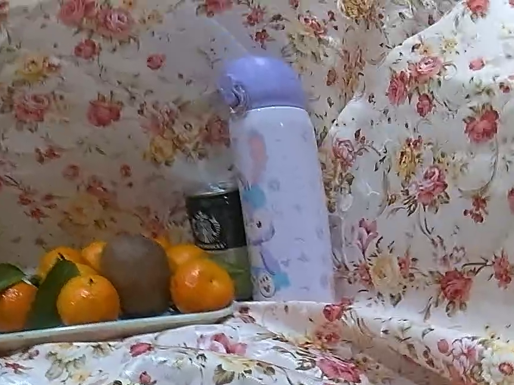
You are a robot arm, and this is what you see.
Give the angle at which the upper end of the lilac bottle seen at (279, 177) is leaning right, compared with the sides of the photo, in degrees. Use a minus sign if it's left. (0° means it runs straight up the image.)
-10
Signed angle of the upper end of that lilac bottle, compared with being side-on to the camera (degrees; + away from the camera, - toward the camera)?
5
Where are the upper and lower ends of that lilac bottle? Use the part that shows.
(250, 53) and (297, 304)
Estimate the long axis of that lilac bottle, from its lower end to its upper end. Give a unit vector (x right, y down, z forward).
x=-0.14, y=-0.99, z=0.06
